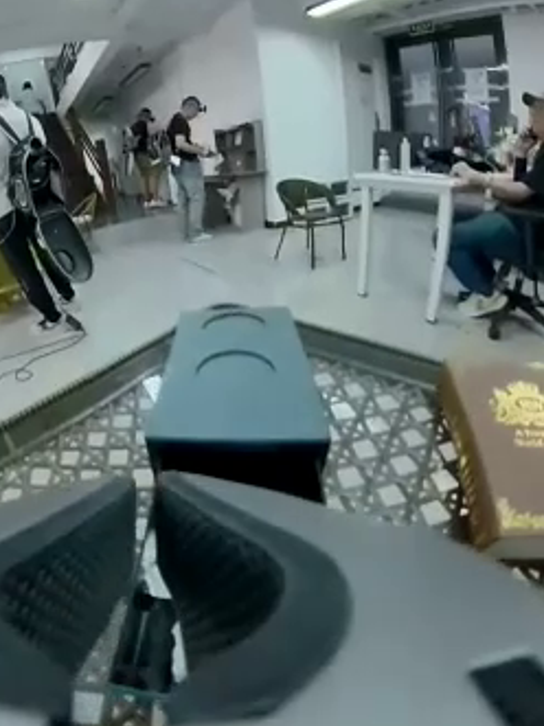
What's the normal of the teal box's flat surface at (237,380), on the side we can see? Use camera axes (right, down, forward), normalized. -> x=0.03, y=-0.82, z=-0.58
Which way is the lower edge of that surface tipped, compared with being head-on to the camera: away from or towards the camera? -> Towards
